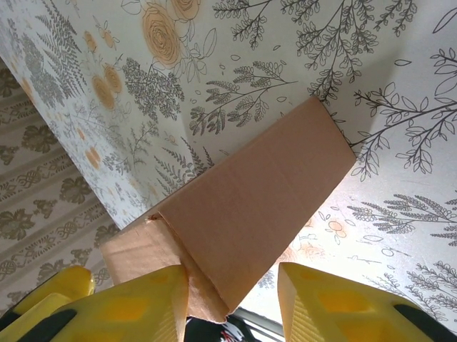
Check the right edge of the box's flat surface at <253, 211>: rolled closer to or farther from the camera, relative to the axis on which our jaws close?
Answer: Farther.
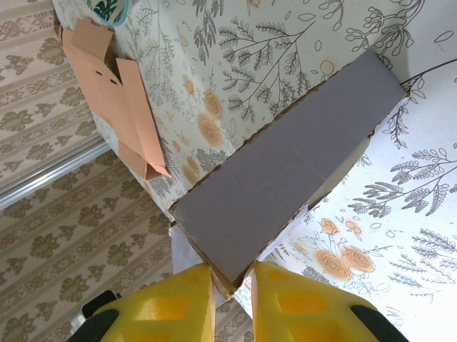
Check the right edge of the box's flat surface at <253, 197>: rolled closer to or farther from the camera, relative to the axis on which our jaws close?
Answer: Farther.
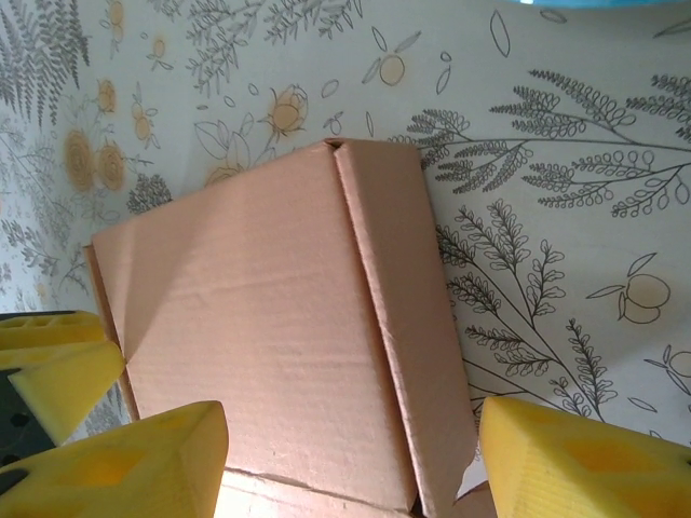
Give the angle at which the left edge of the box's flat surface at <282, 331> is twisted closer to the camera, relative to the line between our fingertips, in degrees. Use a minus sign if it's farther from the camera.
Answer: -34
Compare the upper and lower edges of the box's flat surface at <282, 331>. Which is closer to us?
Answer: Upper.
